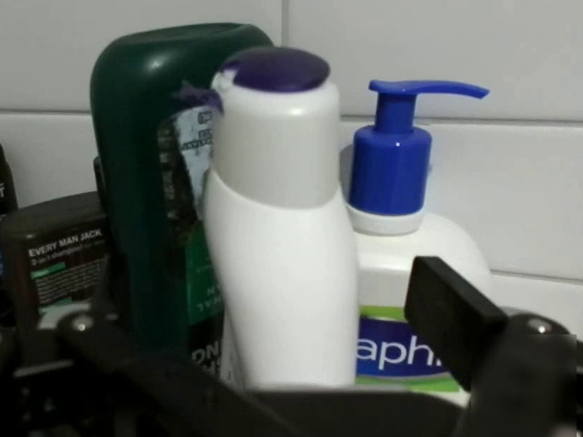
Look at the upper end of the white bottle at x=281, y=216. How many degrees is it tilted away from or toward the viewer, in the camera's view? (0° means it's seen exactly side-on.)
toward by 7°
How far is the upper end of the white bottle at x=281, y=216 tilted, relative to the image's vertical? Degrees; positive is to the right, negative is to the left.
-5
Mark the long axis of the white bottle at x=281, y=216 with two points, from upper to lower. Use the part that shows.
x=267, y=46 and x=296, y=388
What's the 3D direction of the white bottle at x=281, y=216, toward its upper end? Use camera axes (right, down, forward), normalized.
[-0.08, -0.99, -0.12]
